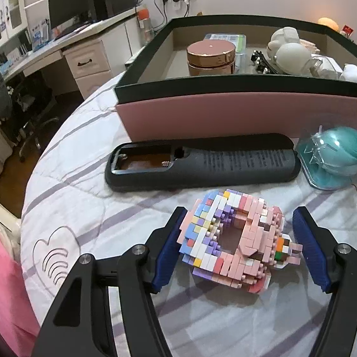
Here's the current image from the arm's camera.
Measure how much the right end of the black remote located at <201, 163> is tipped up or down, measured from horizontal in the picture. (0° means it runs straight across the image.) Up by 3°.
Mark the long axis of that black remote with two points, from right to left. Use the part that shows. <300, 157> and <103, 168>
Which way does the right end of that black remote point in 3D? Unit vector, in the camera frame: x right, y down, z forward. [0.98, -0.05, -0.20]
